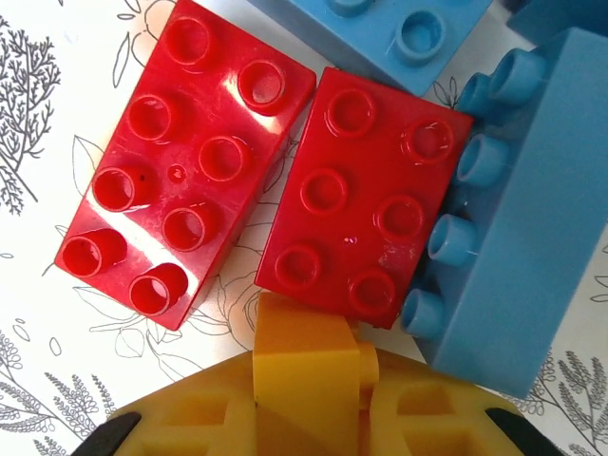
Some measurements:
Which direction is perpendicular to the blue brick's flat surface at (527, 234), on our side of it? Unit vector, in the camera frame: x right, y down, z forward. x=-0.05, y=0.14, z=-0.99
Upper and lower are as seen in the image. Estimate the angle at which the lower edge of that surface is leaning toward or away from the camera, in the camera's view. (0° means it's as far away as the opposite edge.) Away by 10 degrees
